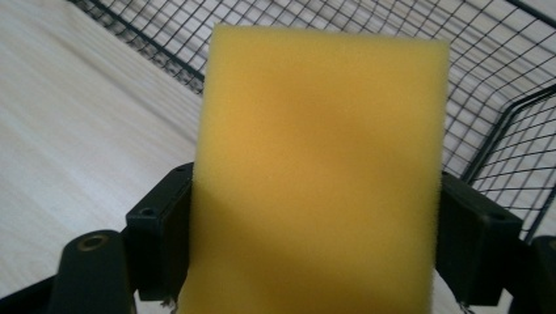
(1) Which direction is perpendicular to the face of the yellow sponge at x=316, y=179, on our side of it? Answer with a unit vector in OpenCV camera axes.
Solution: [-0.06, -0.01, -1.00]
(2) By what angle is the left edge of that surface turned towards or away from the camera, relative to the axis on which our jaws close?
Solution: Away from the camera by 4 degrees.
